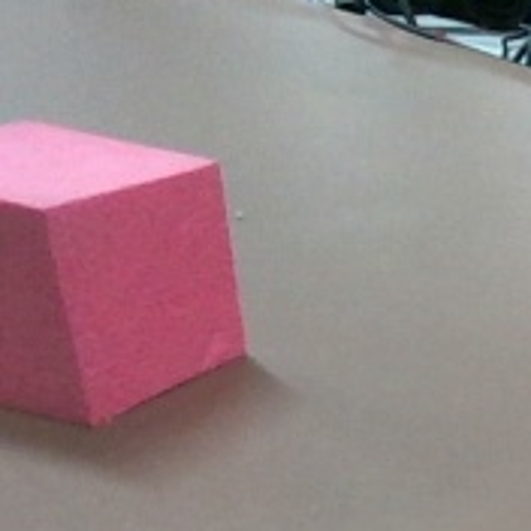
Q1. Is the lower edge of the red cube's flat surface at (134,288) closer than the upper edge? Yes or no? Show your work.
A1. Normal (right, down, forward): (0.80, 0.16, -0.58)
Result: no

